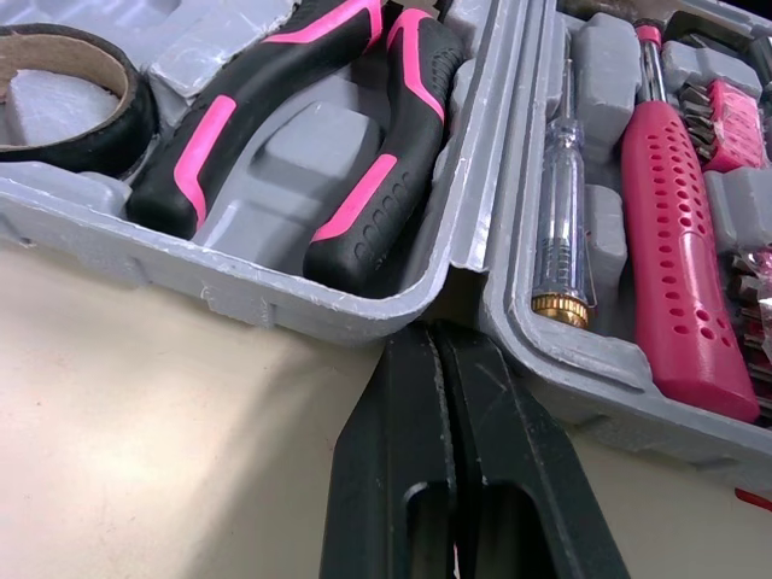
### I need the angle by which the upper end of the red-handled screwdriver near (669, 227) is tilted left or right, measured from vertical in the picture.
9 deg left

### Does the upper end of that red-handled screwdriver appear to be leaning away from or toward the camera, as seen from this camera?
Away from the camera

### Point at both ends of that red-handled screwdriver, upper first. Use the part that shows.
(638, 27) and (698, 422)

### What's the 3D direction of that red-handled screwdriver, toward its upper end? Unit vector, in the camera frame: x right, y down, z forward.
x=0.25, y=-0.77, z=0.59

